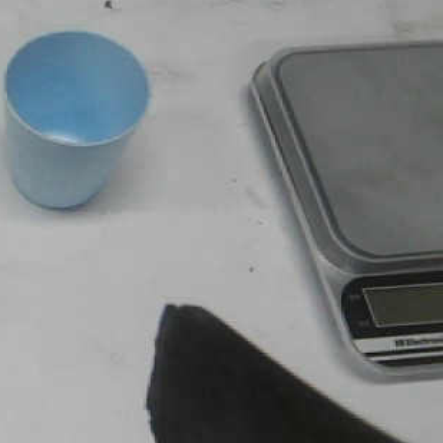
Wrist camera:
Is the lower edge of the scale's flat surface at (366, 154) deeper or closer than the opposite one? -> Closer.
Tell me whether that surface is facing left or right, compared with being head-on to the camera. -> Right.
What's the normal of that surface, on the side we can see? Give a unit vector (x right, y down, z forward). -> (0.29, -0.46, -0.84)
